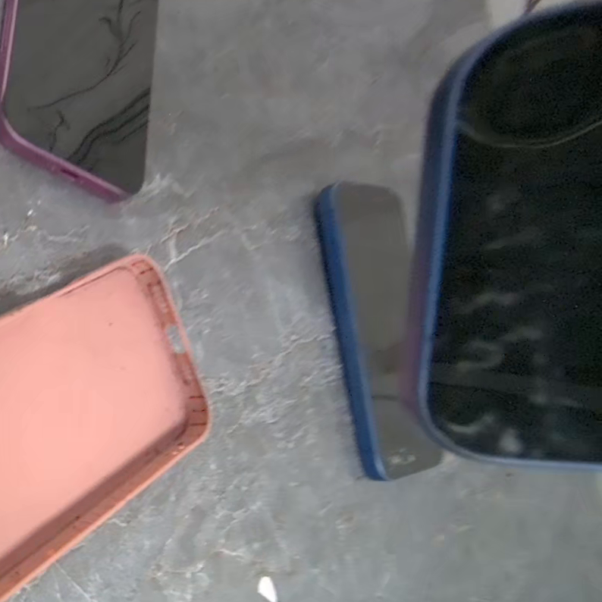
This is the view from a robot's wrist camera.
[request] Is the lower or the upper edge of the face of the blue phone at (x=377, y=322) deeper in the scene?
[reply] Upper
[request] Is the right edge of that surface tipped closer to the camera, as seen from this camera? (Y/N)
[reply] N
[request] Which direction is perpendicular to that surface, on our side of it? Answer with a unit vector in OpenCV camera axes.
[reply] [0.87, -0.19, -0.46]
